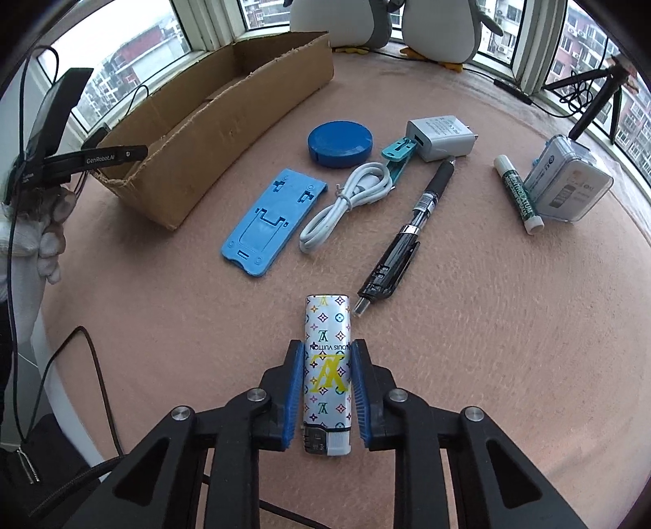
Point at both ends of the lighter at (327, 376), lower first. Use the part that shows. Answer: (326, 456) and (328, 294)
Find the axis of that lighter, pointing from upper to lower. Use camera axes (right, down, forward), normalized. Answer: x=-0.01, y=0.90, z=-0.43
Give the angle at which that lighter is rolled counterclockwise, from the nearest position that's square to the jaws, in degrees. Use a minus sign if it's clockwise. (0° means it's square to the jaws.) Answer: -1
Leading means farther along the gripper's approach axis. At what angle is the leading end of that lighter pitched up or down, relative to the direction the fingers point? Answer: 54° up
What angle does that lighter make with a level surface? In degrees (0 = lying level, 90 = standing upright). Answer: 1°
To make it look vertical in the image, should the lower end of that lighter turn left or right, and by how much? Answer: turn it 1° right
